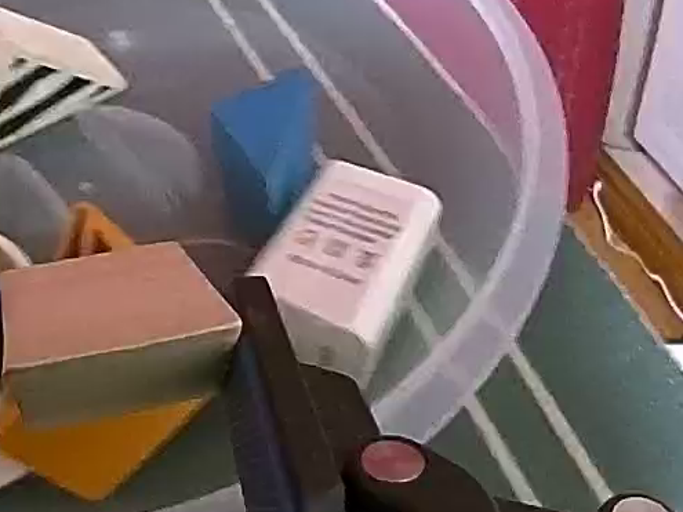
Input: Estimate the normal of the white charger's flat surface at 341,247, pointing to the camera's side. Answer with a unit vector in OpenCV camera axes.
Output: [0.10, -0.62, -0.78]
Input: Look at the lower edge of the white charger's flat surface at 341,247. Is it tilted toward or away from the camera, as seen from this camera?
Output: toward
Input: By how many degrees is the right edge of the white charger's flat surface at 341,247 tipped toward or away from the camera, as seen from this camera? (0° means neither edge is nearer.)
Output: away by 7 degrees
